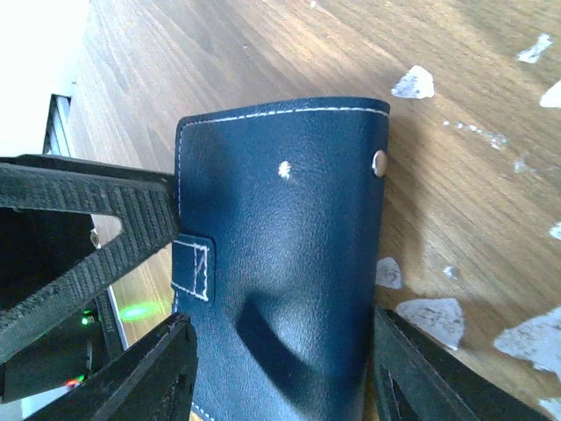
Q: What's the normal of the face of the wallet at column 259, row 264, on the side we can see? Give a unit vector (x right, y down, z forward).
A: [-0.63, 0.01, -0.77]
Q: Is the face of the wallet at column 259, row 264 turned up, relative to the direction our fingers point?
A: Yes.
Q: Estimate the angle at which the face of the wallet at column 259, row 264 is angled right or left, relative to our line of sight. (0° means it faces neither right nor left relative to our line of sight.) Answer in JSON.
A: {"direction": "left", "degrees": 43}
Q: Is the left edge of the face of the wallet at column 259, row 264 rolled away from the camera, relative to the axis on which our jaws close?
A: Yes.
